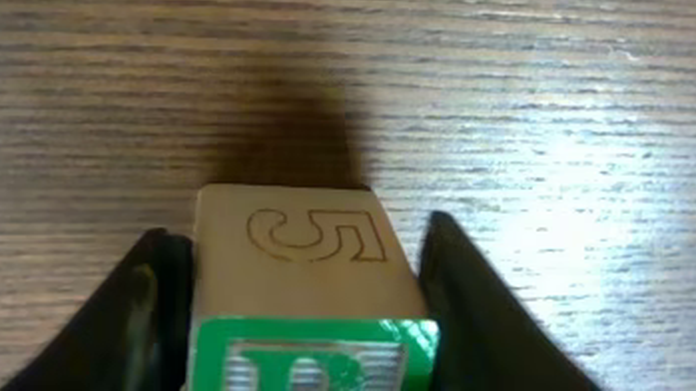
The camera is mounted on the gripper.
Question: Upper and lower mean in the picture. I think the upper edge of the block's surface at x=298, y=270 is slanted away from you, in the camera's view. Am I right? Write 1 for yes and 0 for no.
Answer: 1

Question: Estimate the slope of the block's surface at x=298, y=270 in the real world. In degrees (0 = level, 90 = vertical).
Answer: 87 degrees

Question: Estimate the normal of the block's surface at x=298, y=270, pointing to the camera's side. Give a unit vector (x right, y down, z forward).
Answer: (0.10, -0.84, -0.53)

